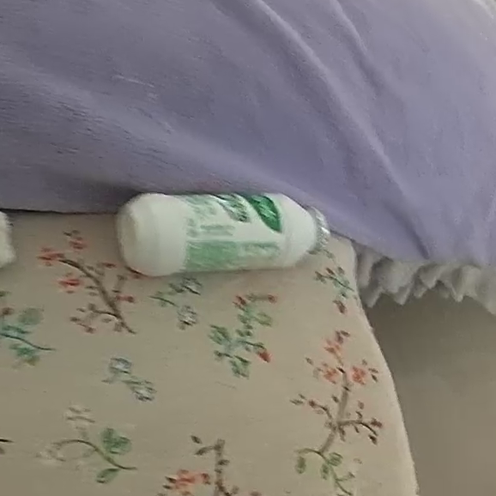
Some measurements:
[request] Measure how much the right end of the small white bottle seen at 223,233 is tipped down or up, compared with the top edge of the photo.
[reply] 1 deg down
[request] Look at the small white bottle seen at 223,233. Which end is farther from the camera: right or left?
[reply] Right
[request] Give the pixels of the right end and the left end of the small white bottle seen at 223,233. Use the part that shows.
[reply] 328,237 and 117,234
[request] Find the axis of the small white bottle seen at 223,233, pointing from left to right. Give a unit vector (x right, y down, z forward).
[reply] (0.86, -0.02, 0.51)
